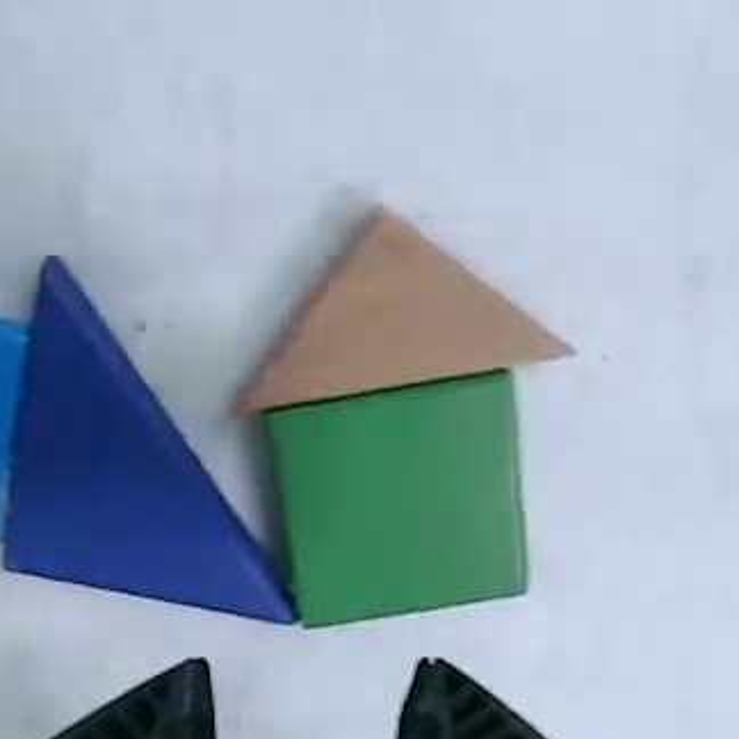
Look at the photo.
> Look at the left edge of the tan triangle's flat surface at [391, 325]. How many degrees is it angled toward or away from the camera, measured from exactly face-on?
4° toward
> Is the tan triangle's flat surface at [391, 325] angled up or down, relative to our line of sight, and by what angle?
9° down
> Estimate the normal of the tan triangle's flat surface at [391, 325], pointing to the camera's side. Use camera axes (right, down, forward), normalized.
x=0.05, y=0.19, z=-0.98
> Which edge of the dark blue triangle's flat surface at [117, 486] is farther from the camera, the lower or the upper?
lower
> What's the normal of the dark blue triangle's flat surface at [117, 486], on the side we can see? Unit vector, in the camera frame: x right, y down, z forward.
x=0.07, y=0.21, z=-0.98
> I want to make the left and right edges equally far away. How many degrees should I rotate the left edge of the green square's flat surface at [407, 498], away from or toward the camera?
turn it 6° away from the camera
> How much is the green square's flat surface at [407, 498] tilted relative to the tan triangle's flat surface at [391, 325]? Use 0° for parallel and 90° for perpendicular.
1°
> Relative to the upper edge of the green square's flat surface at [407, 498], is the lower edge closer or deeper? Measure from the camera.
deeper
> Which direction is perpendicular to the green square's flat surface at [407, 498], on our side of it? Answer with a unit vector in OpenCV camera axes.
x=0.07, y=0.20, z=-0.98
